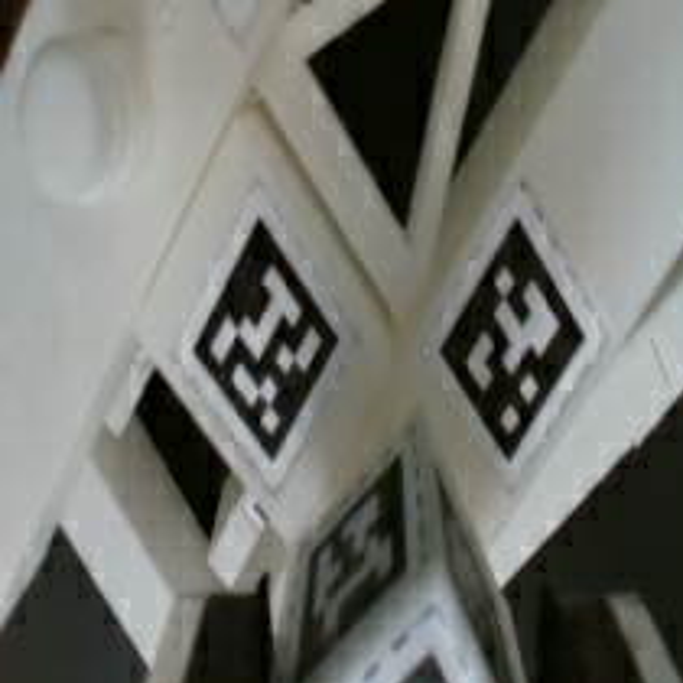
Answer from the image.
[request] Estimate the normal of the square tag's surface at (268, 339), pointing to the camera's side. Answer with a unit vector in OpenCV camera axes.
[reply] (-0.04, 0.30, -0.95)
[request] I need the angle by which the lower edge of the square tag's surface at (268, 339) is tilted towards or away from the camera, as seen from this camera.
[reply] Away by 18°.
